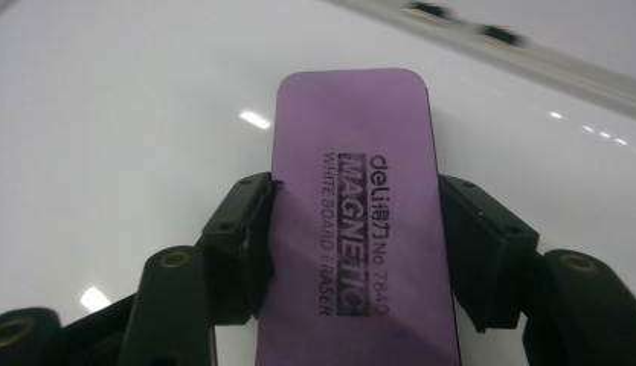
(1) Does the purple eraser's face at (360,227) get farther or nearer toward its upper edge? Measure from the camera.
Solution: Farther
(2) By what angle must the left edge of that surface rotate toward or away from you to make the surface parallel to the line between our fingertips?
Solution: Turn it 5 deg toward me
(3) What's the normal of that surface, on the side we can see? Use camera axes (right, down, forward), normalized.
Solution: (-0.09, -0.33, -0.94)
